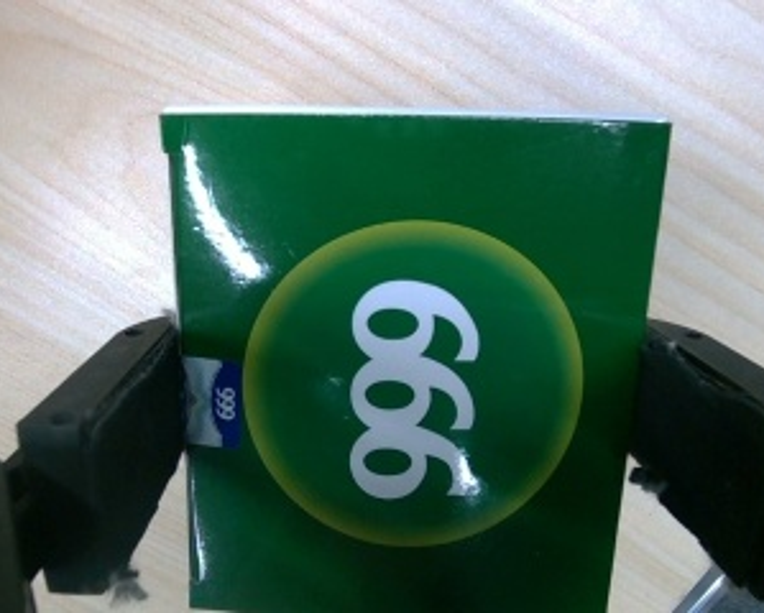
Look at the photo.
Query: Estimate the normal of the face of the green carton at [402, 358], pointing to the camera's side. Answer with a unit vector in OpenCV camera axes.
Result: (0.02, 0.19, -0.98)
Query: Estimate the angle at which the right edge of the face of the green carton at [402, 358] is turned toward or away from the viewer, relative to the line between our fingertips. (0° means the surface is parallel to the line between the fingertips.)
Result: 2 degrees toward.
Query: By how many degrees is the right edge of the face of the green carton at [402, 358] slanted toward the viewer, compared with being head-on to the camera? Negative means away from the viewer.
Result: -3
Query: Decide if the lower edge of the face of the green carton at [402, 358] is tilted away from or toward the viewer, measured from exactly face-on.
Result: Away.
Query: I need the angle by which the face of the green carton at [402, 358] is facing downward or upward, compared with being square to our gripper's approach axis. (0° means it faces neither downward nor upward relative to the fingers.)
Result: 7 degrees up.
